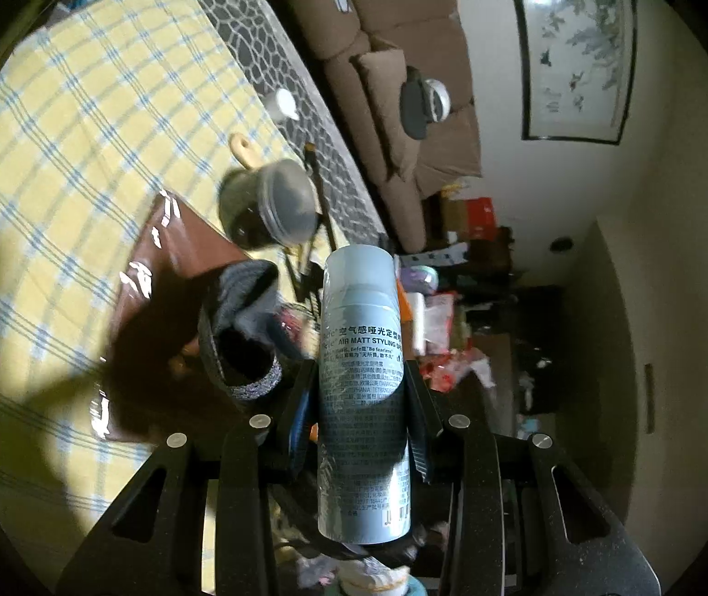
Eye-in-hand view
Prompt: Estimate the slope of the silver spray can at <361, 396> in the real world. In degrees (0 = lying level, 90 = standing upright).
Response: 6°.

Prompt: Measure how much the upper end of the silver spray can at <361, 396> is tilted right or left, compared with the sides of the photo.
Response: 1° left.

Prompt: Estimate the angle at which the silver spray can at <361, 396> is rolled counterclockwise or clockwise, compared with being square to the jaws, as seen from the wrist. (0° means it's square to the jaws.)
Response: 2° counterclockwise.

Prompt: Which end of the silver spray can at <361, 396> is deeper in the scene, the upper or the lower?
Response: Upper.

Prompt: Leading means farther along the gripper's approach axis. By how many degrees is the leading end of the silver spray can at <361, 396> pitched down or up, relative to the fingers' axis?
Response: 46° up.

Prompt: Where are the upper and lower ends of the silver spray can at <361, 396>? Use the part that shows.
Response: <357, 245> and <365, 544>

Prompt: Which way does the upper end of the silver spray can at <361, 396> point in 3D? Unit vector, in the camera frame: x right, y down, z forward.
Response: (-0.01, -0.88, 0.47)

